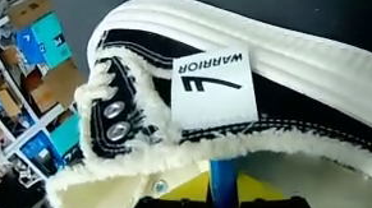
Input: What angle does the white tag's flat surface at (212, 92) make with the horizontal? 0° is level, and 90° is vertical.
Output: 73°.
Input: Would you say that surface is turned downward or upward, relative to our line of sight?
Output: Upward.
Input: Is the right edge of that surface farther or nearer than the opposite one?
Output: Nearer.
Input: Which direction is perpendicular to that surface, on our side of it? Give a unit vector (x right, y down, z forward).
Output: x=-0.31, y=-0.43, z=-0.85
